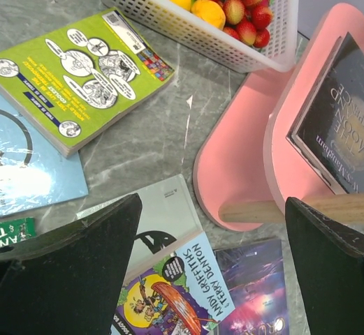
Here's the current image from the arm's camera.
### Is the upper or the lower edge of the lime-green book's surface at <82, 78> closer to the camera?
lower

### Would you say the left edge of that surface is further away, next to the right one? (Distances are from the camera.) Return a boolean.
false

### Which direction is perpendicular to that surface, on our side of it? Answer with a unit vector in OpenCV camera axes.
x=0.41, y=-0.30, z=-0.86

